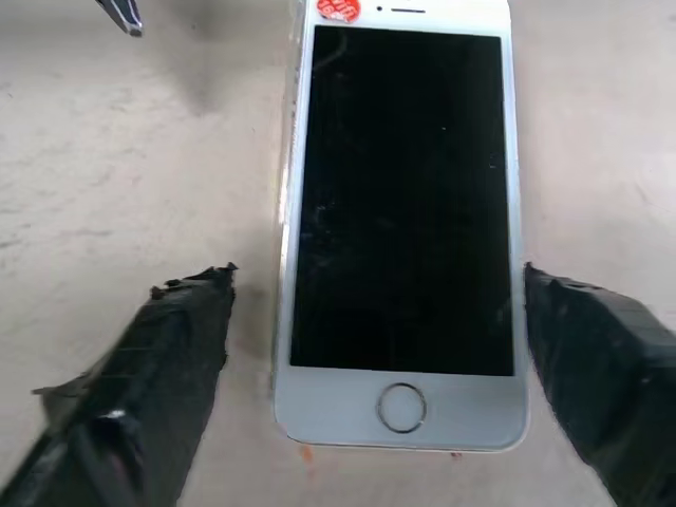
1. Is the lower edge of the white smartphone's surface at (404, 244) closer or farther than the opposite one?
closer
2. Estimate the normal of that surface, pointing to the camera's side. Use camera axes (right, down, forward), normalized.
[0.04, -0.21, -0.98]
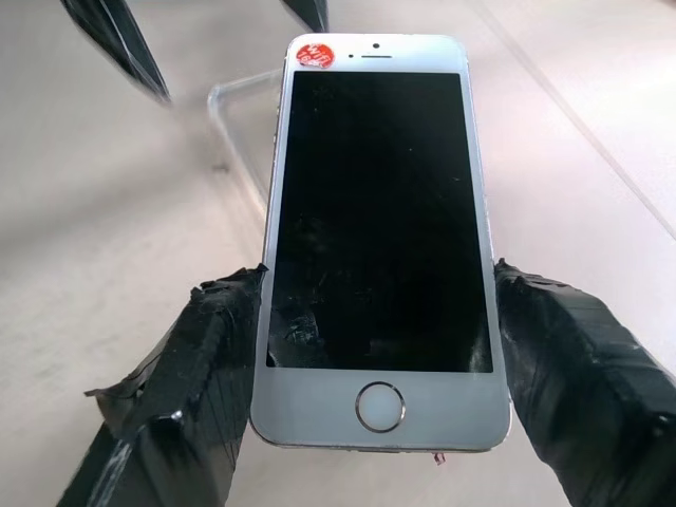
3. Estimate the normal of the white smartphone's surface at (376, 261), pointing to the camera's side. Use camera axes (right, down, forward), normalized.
[-0.01, -0.41, -0.91]
